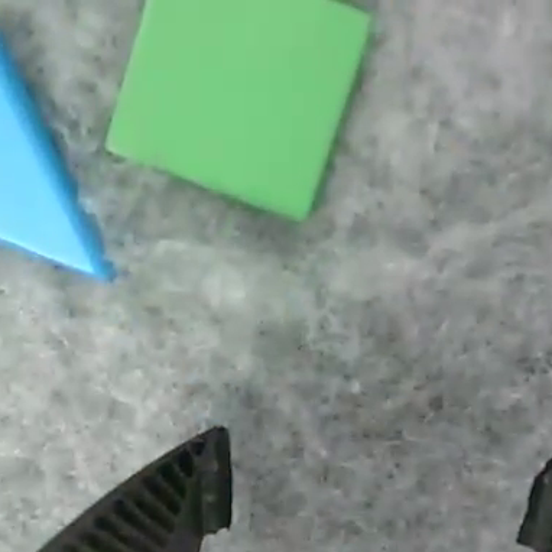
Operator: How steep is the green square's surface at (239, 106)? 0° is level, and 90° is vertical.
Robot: 1 deg
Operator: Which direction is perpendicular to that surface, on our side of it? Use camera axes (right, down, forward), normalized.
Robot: [0.07, 0.09, -0.99]
